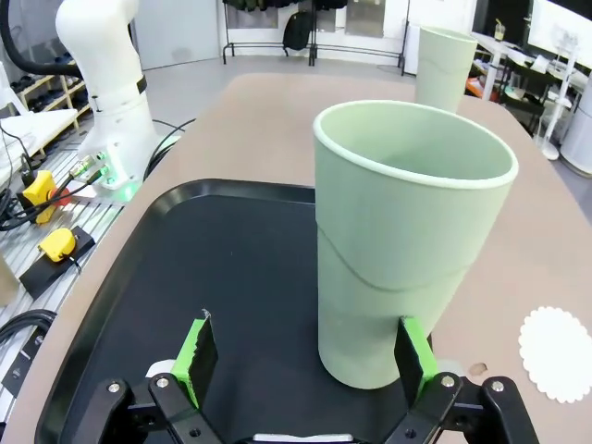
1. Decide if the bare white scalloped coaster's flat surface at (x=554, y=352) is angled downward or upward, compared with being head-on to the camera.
Up
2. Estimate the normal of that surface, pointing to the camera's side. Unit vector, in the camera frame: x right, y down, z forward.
x=0.01, y=-0.73, z=-0.68
